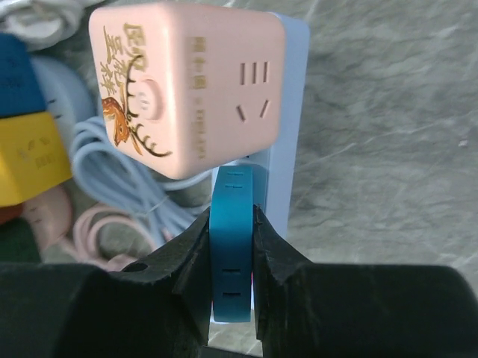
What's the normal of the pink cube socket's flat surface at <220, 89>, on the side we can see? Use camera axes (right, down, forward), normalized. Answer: (0.66, 0.34, -0.67)
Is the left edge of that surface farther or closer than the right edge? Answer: Closer.
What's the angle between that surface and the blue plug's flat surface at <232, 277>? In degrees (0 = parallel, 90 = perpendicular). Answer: 44 degrees.
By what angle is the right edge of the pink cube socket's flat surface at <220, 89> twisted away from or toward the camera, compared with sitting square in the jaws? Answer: 43 degrees away.
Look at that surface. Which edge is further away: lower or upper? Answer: Lower.
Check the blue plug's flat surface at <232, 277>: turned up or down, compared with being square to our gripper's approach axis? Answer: Up.
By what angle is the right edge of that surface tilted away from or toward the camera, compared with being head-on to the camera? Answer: 2 degrees toward.
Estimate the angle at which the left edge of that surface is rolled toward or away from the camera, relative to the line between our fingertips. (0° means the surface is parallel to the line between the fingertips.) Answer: 1 degree toward.
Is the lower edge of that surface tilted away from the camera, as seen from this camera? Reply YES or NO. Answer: YES
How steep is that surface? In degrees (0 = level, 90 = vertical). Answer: 11 degrees.
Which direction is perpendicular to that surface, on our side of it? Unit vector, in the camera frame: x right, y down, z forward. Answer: (-0.01, 0.23, -0.97)
